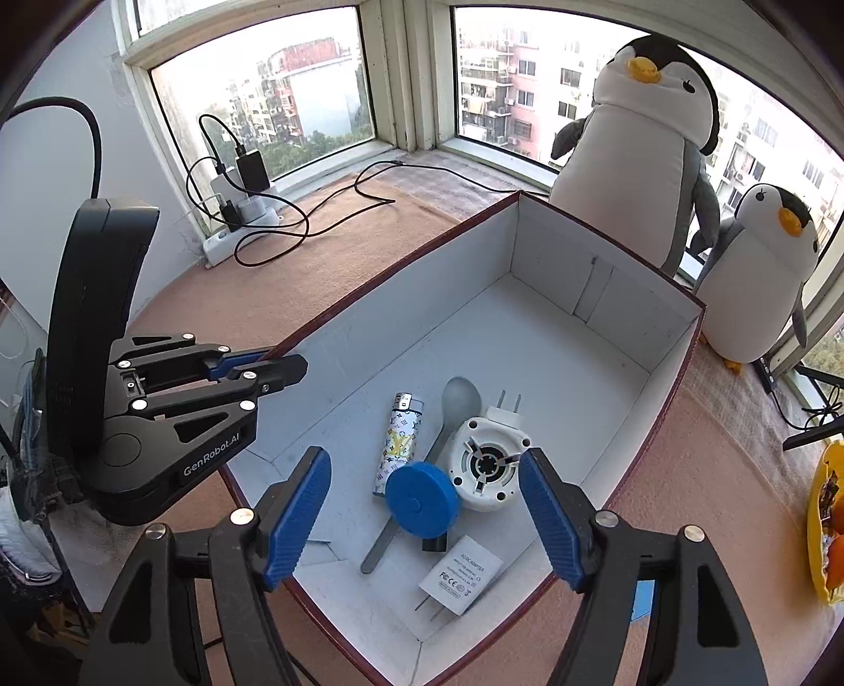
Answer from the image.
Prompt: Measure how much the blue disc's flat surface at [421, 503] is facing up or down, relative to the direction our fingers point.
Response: up by 9 degrees

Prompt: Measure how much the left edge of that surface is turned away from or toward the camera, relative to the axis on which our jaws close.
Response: away by 25 degrees

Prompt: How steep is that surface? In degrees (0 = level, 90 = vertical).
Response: 42 degrees

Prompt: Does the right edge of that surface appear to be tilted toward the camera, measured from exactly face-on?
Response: yes

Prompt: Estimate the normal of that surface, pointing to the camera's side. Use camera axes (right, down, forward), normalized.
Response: x=-0.42, y=0.03, z=-0.91

